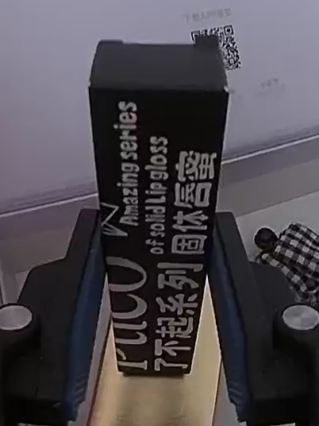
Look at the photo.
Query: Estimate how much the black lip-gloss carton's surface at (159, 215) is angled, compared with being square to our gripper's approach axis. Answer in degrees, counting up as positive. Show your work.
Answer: Normal (right, down, forward): x=-0.04, y=0.72, z=-0.70
Fingers: x=-0.03, y=-0.48, z=0.88
Result: -17
